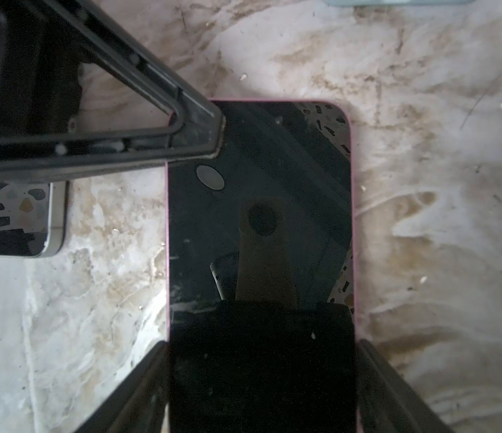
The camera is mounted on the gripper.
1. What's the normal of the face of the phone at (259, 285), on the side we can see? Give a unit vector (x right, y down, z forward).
x=-0.09, y=-0.09, z=-0.99
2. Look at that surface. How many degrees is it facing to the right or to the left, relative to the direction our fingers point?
3 degrees to the left
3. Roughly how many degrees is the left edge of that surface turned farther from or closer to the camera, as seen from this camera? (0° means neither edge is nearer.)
3 degrees farther from the camera
